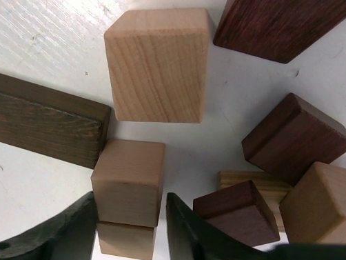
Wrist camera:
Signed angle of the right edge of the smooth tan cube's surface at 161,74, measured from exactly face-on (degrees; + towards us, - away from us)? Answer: 7
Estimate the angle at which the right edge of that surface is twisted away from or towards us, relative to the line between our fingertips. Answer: towards by 9°
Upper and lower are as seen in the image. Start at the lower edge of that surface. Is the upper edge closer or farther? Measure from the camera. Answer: closer
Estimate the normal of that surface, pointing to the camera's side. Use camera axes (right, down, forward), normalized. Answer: [-0.08, 0.52, -0.85]
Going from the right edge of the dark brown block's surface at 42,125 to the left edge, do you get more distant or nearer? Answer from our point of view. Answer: more distant
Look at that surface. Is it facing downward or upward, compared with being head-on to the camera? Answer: down
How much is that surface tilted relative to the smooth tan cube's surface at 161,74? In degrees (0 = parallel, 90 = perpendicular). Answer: 0°
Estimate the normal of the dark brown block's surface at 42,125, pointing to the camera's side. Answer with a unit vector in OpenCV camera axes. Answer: [-0.08, 0.52, -0.85]
